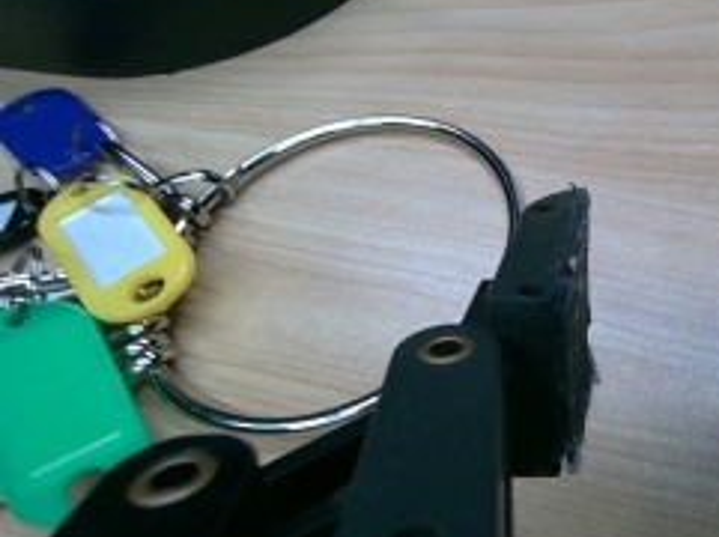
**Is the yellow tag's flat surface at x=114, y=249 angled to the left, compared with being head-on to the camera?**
Yes

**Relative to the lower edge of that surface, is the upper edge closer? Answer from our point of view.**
No

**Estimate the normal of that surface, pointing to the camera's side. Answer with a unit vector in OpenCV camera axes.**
x=-0.32, y=-0.53, z=-0.78

